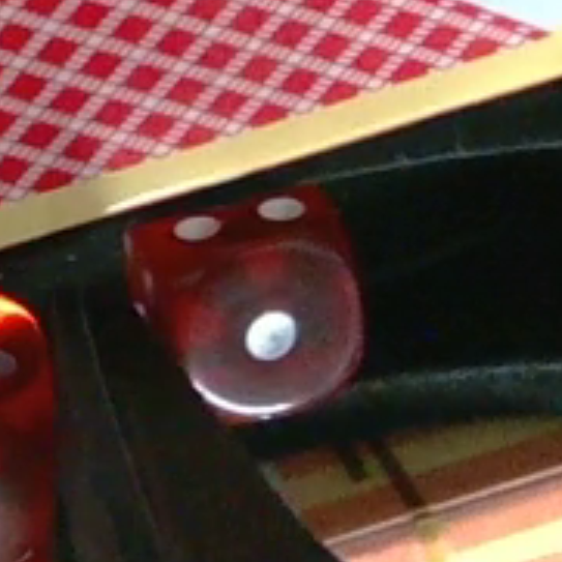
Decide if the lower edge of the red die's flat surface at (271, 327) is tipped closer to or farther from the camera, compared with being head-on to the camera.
farther
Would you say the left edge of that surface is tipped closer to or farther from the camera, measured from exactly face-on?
closer
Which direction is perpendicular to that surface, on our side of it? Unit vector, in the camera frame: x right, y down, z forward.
x=0.39, y=0.55, z=-0.74
